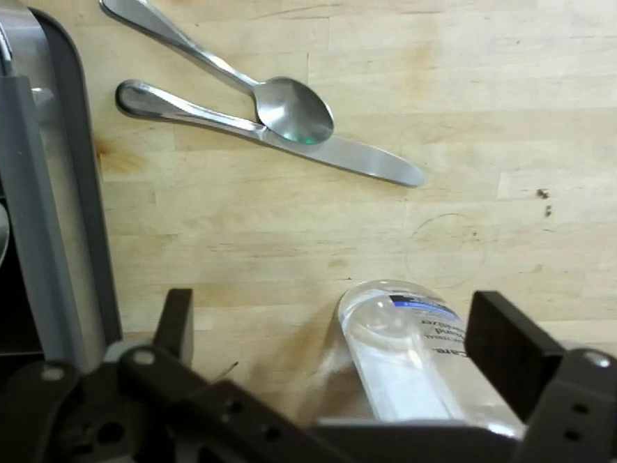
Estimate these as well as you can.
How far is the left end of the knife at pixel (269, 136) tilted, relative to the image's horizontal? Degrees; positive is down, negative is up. -15
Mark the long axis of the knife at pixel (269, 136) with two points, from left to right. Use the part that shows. (116, 93) and (424, 178)
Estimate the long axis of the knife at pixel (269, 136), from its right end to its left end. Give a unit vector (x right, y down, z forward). x=-0.94, y=-0.25, z=-0.23
